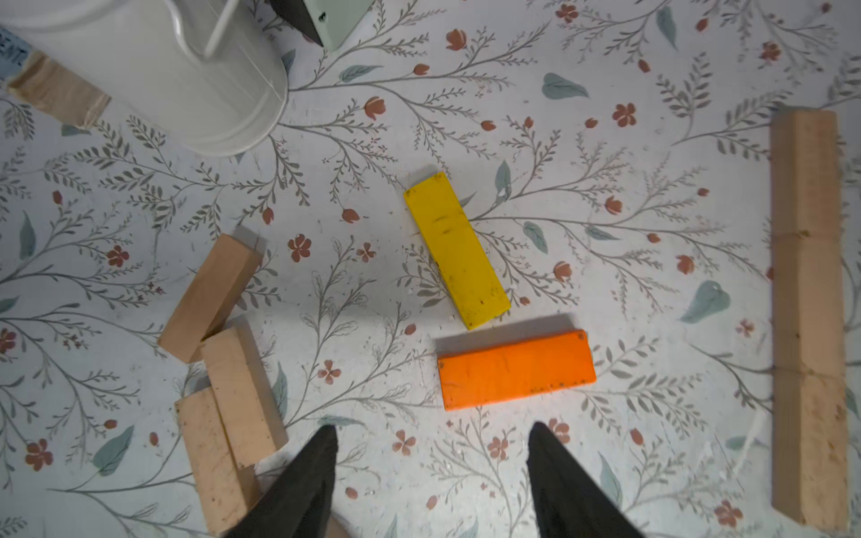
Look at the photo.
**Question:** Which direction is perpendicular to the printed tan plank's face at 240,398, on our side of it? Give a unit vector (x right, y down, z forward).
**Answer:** [-0.02, -0.12, -0.99]

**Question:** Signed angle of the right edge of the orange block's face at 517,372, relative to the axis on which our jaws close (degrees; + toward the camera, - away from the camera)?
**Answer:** 3

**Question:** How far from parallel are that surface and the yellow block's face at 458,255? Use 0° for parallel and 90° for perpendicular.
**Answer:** 0 deg

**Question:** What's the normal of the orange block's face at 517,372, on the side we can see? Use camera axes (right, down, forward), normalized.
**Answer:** [-0.05, -0.11, -0.99]

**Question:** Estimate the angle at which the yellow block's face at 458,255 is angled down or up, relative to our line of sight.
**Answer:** 9 deg up

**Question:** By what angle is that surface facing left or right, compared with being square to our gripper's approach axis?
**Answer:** 3 deg left

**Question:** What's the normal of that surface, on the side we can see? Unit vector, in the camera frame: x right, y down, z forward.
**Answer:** [-0.05, -0.11, -0.99]

